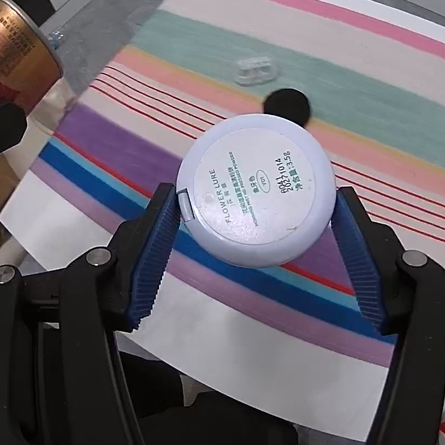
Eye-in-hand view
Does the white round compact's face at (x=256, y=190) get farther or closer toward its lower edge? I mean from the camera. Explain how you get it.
Normal (right, down, forward): x=-0.11, y=-0.14, z=-0.98
Result: Closer

